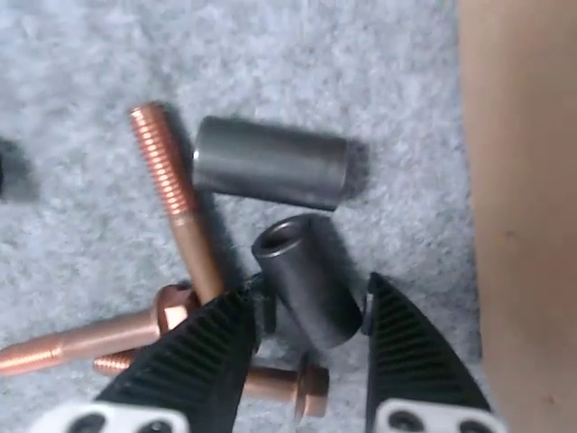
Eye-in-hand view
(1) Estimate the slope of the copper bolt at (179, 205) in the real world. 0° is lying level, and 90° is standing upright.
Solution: 5 degrees
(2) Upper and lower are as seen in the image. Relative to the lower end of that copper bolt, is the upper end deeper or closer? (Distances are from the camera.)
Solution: closer
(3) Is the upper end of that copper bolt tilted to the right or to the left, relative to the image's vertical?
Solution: left
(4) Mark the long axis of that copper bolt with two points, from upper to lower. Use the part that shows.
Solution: (144, 104) and (212, 300)
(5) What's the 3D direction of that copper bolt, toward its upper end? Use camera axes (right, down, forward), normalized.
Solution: (-0.23, -0.91, -0.34)
